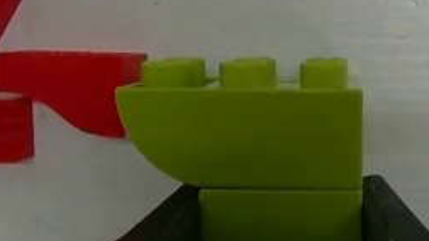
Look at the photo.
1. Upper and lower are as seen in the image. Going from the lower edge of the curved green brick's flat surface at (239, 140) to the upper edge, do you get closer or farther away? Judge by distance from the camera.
closer
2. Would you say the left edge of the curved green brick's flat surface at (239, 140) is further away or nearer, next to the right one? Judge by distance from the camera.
further away
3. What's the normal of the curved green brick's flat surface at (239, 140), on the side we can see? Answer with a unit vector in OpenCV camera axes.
x=-0.22, y=0.26, z=-0.94
